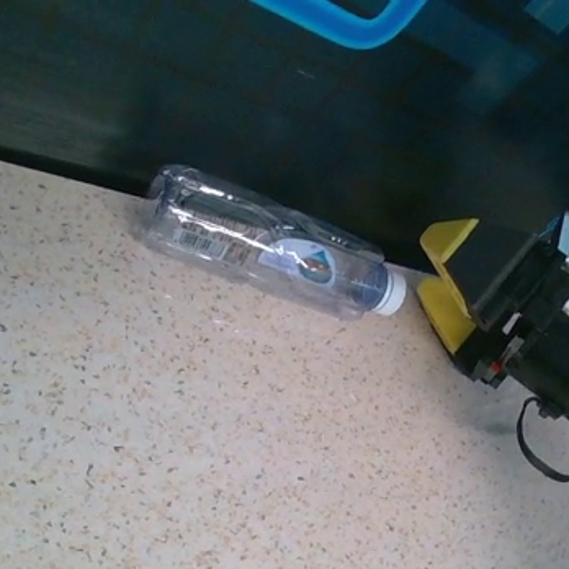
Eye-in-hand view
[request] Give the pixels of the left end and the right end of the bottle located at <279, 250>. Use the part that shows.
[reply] <149, 192> and <401, 304>
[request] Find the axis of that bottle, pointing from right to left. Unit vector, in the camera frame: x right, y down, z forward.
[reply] [-0.81, -0.32, -0.50]
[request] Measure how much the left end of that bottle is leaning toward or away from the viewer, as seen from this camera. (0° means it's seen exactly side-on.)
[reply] 30 degrees toward the viewer
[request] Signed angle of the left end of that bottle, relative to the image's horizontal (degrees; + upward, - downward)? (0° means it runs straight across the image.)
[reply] 24
